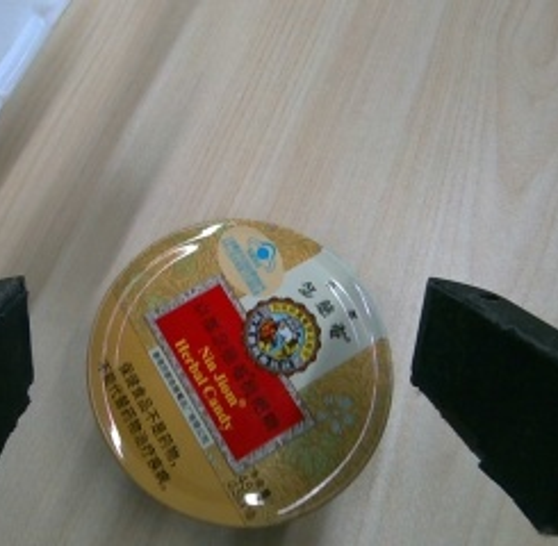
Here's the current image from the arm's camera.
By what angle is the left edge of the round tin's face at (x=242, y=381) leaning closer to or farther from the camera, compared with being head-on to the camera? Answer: Closer by 7 deg
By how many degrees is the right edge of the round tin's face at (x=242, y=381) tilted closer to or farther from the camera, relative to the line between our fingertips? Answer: 0 deg
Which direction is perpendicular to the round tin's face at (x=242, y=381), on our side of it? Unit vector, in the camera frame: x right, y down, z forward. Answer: x=0.18, y=-0.29, z=-0.94
